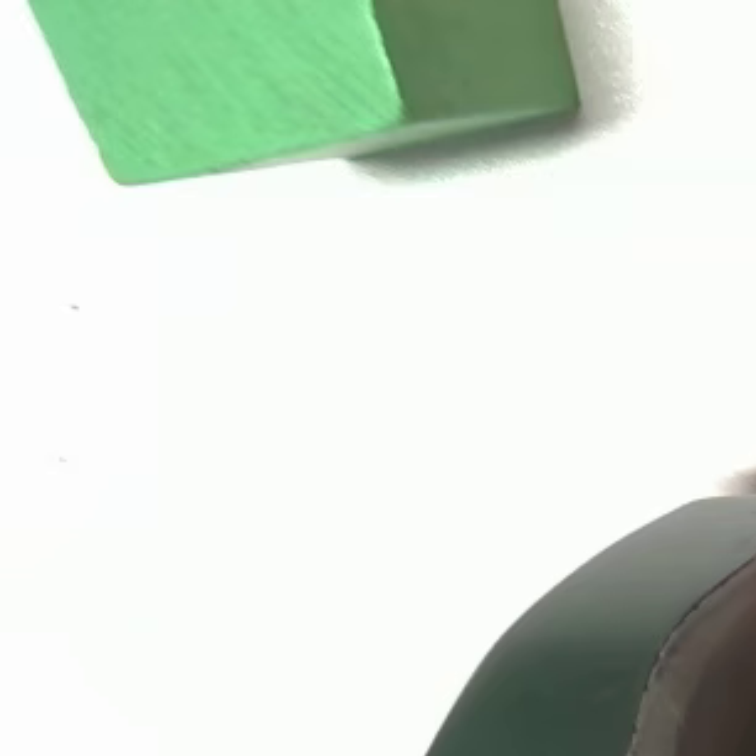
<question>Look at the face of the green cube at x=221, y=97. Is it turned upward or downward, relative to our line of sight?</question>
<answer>down</answer>
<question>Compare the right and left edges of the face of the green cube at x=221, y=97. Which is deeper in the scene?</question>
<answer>left</answer>
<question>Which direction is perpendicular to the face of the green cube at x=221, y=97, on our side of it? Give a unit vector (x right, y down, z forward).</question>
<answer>[-0.59, 0.29, -0.75]</answer>
